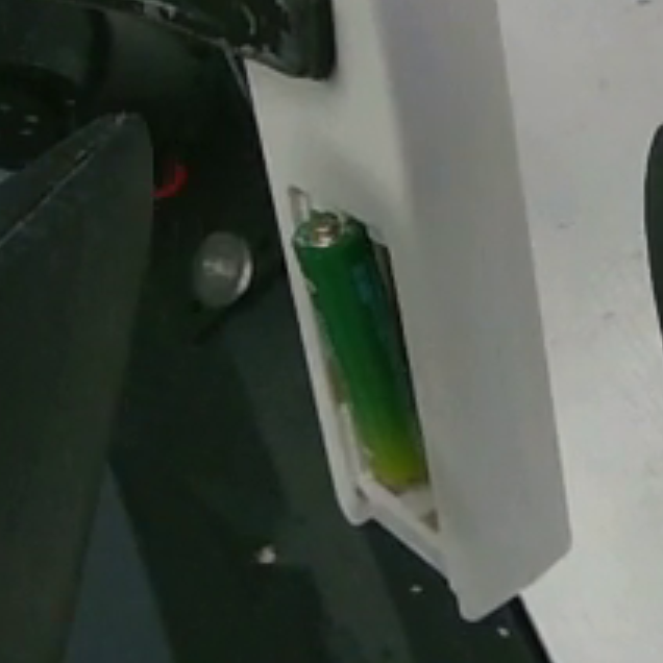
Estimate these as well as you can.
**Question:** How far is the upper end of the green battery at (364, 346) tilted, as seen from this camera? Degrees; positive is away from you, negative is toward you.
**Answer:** -35

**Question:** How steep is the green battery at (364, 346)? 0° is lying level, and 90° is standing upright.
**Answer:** 43°

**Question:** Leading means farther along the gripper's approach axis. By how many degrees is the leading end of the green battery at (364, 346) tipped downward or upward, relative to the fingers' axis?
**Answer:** 61° upward

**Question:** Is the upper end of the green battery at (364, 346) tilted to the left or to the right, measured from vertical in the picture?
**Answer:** to the left

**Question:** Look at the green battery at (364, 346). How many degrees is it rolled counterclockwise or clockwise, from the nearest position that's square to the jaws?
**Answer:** 15° counterclockwise

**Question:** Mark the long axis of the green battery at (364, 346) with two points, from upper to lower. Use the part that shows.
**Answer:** (325, 210) and (405, 489)

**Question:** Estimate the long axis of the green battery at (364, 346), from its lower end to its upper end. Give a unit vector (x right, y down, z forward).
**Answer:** x=-0.25, y=-0.79, z=-0.56

